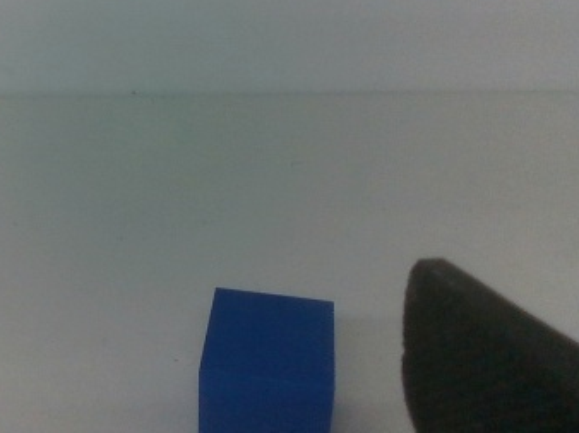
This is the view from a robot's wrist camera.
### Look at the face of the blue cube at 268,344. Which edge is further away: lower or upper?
upper

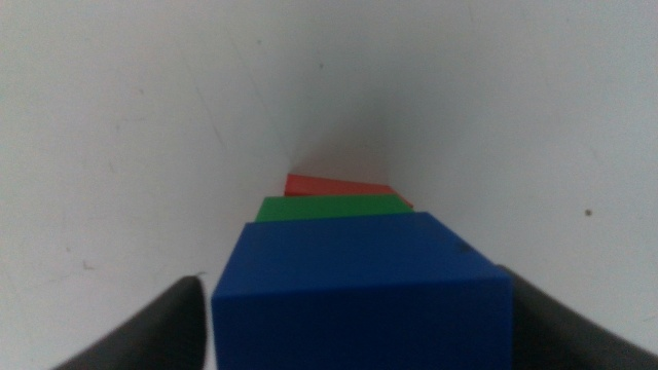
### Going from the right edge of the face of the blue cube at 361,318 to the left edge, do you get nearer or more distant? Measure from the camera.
nearer

